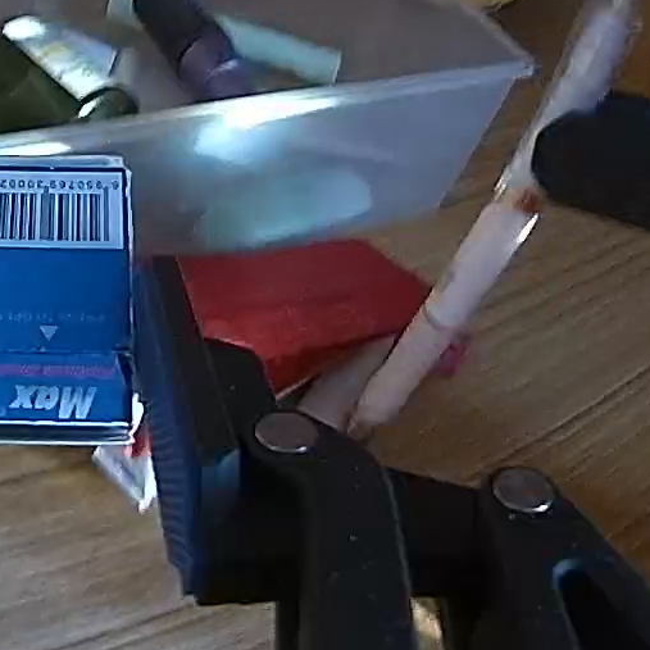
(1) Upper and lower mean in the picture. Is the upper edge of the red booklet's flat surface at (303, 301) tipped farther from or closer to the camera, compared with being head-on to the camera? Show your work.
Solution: Normal (right, down, forward): [0.35, -0.82, -0.46]
Result: farther
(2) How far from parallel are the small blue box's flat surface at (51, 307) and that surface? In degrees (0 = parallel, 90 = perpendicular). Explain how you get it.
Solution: Normal (right, down, forward): [0.23, -0.32, -0.92]
Other normal: [0.35, -0.82, -0.46]
Result: 40°
